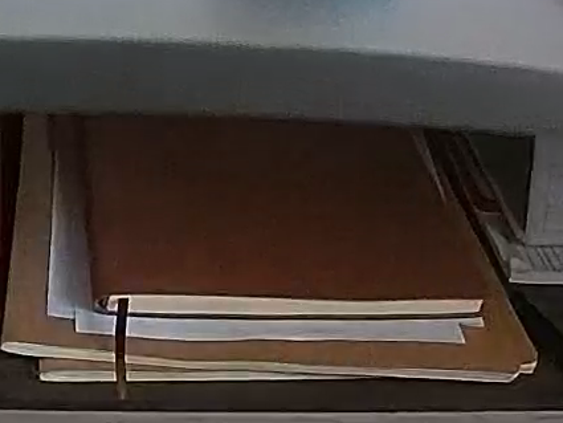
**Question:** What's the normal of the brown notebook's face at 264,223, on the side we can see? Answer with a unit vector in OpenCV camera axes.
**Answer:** (0.19, -0.79, -0.59)

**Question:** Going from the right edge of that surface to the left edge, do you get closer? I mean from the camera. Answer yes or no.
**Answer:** Yes.

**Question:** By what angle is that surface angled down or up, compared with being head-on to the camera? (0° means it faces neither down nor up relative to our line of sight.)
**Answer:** Up by 52 deg.

